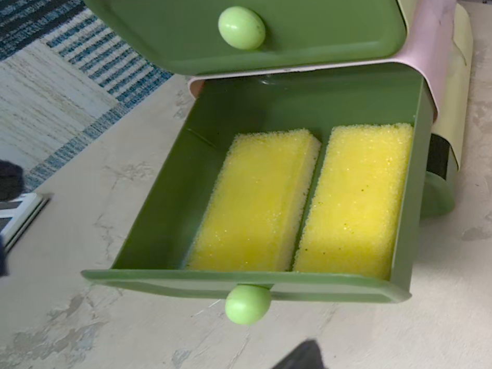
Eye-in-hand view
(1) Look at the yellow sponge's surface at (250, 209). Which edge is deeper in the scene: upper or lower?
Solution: The upper edge
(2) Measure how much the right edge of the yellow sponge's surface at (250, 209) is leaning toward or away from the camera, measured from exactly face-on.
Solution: Toward the camera by 41 degrees
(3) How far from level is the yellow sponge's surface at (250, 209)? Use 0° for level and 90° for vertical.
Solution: 8 degrees
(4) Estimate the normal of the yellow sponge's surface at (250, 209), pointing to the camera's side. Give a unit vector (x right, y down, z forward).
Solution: x=-0.60, y=-0.42, z=-0.68
